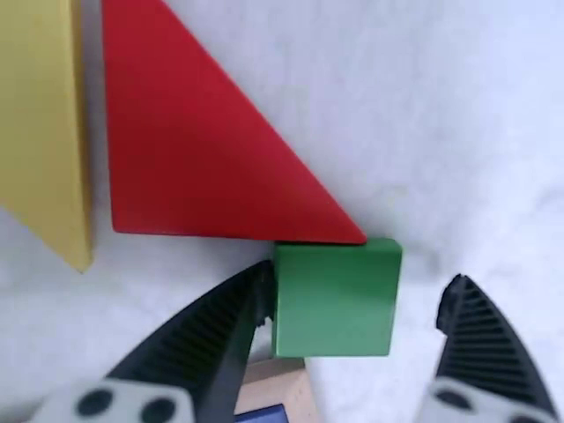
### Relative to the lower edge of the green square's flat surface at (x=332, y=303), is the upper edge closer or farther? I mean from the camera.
Closer

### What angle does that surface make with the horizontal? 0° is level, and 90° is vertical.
3°

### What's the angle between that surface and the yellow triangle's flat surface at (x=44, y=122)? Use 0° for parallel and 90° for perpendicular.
3°

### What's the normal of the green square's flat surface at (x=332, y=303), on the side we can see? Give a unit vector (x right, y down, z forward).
[0.05, 0.27, -0.96]

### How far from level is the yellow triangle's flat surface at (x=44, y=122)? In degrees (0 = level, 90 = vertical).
3°

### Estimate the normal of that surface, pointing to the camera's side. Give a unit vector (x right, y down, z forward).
[0.10, 0.26, -0.96]

